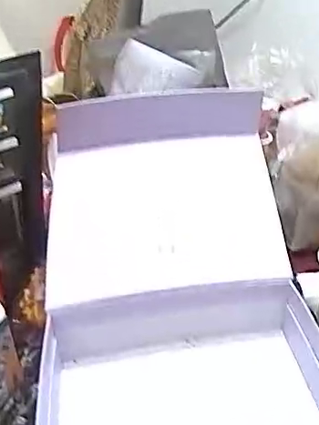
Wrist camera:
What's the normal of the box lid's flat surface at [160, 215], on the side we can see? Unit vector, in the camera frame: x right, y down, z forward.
x=-0.02, y=-0.70, z=-0.72

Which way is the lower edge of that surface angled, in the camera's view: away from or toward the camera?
Toward.

